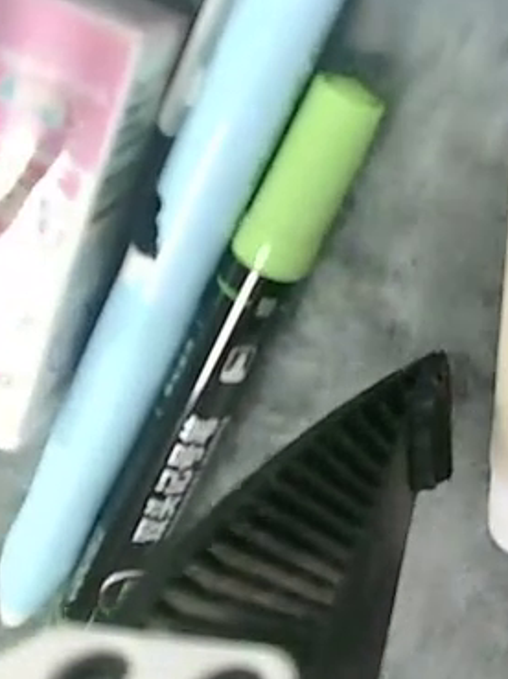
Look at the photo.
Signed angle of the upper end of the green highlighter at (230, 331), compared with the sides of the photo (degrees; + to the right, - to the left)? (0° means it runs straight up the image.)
26
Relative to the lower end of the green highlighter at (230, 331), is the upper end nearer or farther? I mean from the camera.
Nearer
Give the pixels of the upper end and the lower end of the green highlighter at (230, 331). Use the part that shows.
(353, 80) and (86, 623)
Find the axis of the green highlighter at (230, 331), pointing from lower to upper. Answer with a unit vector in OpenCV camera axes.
[0.36, -0.76, -0.54]
